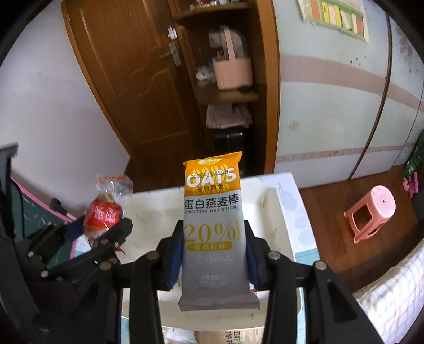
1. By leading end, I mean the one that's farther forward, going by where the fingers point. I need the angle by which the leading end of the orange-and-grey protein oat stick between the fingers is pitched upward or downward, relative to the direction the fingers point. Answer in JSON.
{"direction": "up", "degrees": 45}
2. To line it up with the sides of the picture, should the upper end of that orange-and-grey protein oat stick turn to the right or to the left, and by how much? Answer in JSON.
{"turn": "right", "degrees": 2}
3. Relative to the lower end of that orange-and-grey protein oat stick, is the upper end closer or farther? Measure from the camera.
Farther
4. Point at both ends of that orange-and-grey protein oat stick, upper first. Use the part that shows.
[211, 152] and [216, 312]
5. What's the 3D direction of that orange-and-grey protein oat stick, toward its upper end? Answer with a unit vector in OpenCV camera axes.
[-0.02, -0.83, 0.56]
